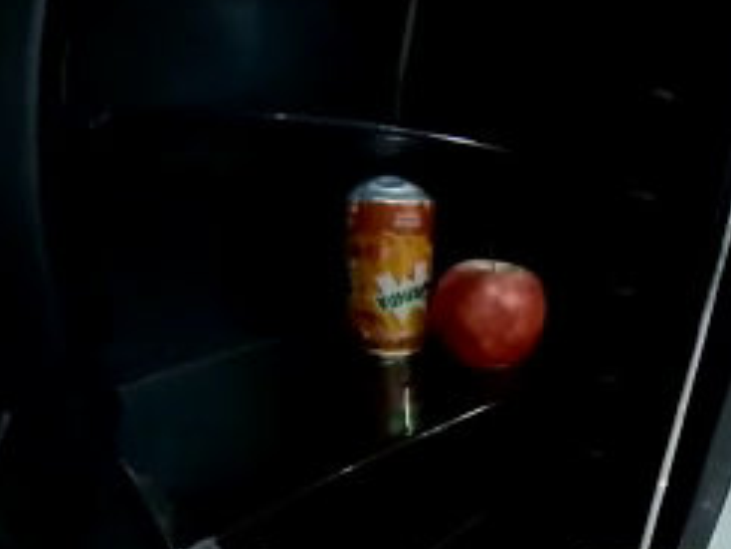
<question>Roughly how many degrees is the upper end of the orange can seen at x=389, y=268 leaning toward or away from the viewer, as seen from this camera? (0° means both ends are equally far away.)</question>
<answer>6 degrees toward the viewer.</answer>
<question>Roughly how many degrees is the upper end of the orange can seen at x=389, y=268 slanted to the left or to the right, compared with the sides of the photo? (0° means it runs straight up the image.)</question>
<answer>2 degrees to the right.</answer>
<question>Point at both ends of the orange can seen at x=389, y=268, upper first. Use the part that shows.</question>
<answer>x=394, y=177 and x=389, y=356</answer>
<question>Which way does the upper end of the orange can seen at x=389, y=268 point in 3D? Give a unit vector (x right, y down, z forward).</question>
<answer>[0.01, -0.99, -0.12]</answer>
